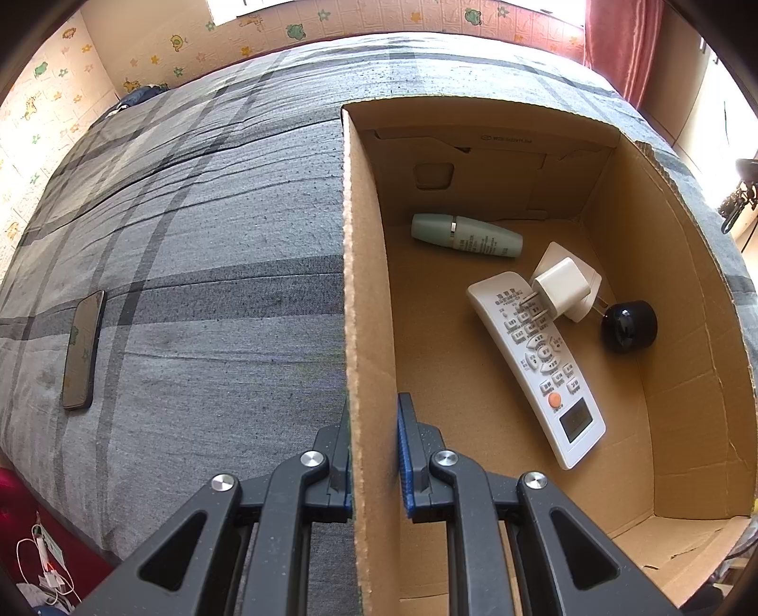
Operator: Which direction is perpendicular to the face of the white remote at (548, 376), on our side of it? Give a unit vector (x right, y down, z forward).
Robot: [0.07, -0.44, -0.90]
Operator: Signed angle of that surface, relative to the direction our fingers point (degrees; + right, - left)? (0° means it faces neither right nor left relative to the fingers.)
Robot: 3
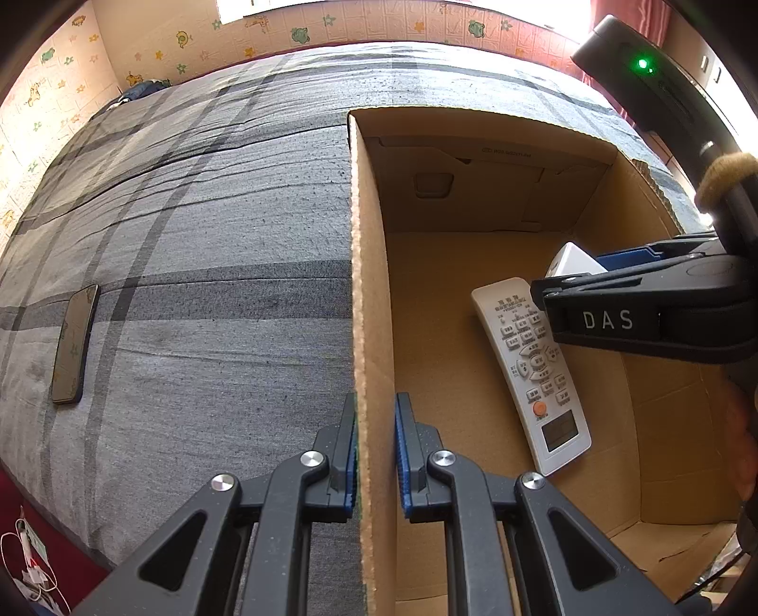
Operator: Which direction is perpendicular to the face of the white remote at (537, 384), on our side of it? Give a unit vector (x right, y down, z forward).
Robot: [0.02, -0.40, -0.92]
